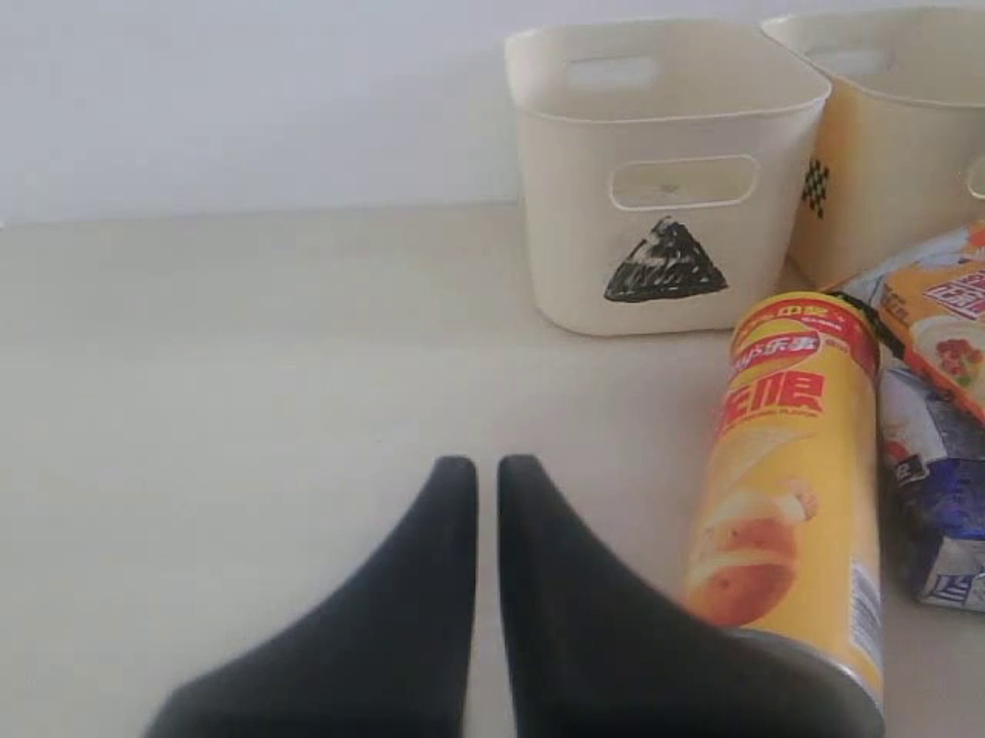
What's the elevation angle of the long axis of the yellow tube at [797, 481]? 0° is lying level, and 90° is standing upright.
3 deg

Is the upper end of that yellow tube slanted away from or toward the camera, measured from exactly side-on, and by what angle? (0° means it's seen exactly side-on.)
49 deg away

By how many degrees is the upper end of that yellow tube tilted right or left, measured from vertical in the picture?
6 deg right

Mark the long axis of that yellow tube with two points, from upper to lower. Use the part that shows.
[817, 292] and [775, 684]

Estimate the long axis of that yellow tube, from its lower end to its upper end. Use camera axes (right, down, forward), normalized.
[0.37, -0.59, 0.72]

